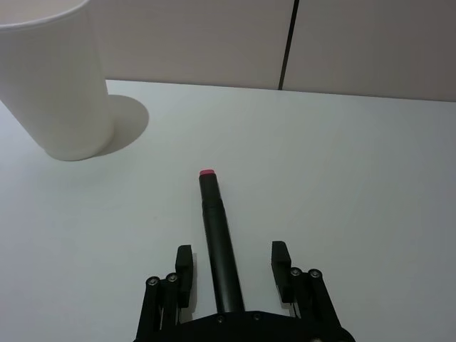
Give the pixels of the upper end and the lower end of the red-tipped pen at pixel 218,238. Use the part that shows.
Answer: 207,169 and 230,313
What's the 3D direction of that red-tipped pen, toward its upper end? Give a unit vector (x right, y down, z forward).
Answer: [-0.17, -0.78, 0.61]
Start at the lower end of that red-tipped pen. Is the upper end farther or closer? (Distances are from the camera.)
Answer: Farther
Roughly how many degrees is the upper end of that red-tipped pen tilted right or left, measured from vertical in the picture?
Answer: 9 deg left
